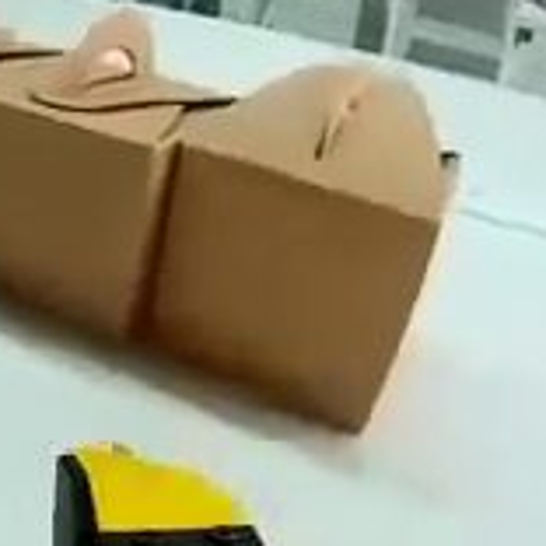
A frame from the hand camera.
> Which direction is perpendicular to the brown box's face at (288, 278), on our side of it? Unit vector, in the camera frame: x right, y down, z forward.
(-0.30, 0.37, -0.88)
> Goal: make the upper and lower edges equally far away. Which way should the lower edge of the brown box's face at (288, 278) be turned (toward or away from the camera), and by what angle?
Turn it 23 deg toward the camera.
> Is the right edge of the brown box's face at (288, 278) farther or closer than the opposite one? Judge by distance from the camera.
Closer.
